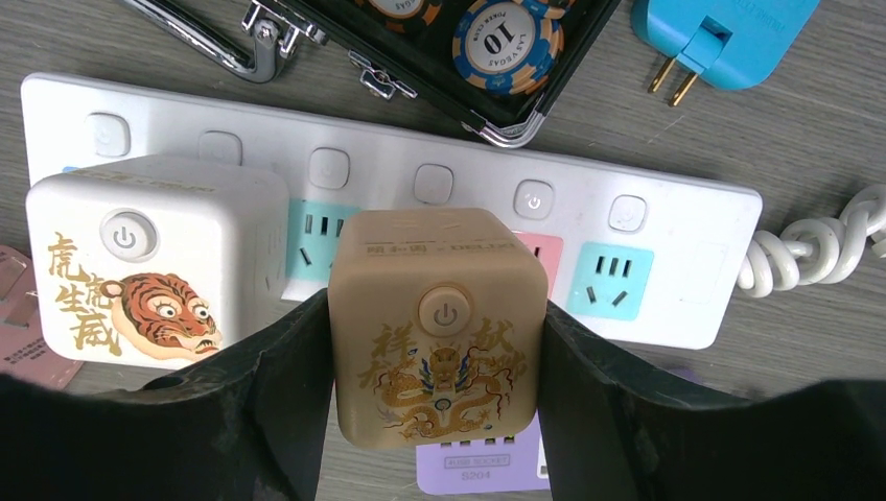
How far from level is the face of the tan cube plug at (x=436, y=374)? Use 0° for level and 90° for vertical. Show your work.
Normal (right, down, forward): x=0.14, y=0.26, z=-0.96
Up: x=0.06, y=0.28, z=-0.96
Result: 5°
